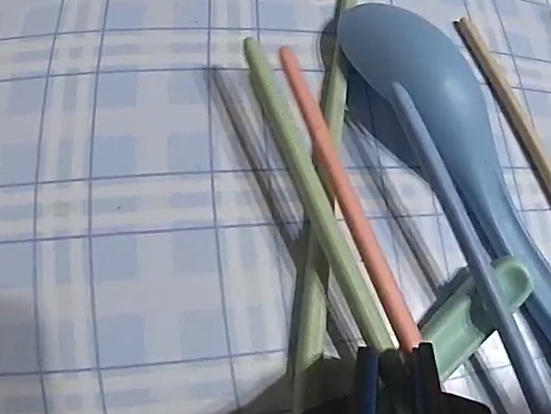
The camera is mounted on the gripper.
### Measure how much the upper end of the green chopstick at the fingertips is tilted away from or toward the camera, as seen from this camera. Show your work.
Ends: upper (246,38); lower (383,351)
Axis, lower to upper (right, down, forward): [-0.36, -0.87, 0.34]
Result: away from the camera by 22°

